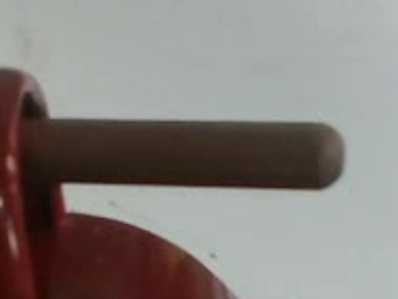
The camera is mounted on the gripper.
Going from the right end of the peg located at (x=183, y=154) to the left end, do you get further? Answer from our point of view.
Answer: yes
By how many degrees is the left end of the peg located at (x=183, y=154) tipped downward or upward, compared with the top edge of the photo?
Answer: 1 degree upward
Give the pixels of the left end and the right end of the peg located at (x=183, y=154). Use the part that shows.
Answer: (x=23, y=151) and (x=345, y=157)
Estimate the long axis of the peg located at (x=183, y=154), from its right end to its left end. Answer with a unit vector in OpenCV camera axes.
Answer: x=-0.99, y=-0.02, z=0.15
